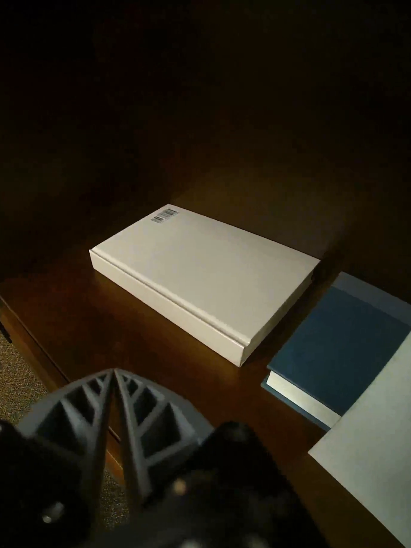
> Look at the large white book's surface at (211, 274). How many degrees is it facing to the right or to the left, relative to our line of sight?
4 deg to the right
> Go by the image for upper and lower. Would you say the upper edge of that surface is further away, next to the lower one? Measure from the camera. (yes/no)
yes
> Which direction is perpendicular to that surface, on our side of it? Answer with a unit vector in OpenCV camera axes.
x=0.03, y=-0.76, z=-0.65
